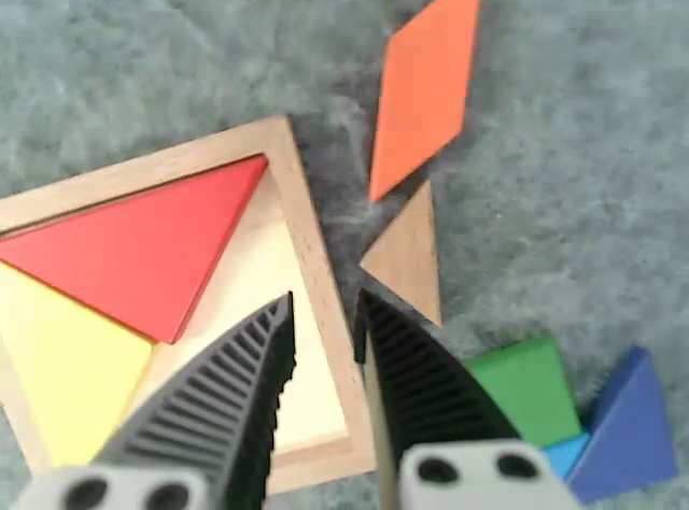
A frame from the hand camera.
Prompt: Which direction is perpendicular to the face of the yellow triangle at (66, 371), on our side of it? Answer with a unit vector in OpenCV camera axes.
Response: x=-0.03, y=0.18, z=-0.98

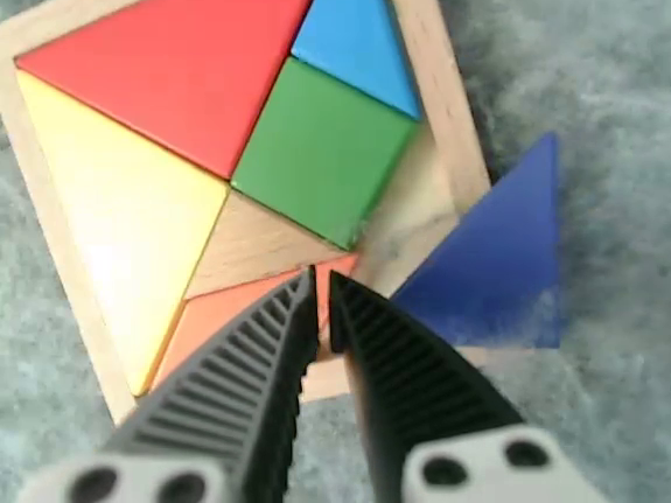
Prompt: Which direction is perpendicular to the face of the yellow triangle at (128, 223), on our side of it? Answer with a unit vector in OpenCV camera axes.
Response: x=-0.27, y=0.21, z=-0.94

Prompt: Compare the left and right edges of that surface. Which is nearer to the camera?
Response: The right edge.

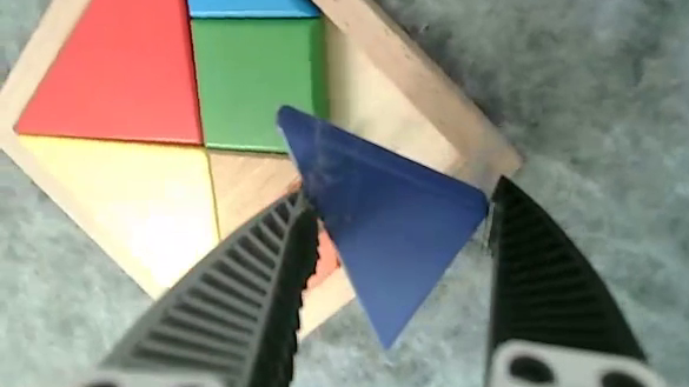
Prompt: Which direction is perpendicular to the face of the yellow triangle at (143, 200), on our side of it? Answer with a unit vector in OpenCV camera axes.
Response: x=-0.32, y=0.42, z=-0.85

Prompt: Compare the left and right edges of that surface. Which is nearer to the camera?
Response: The right edge.

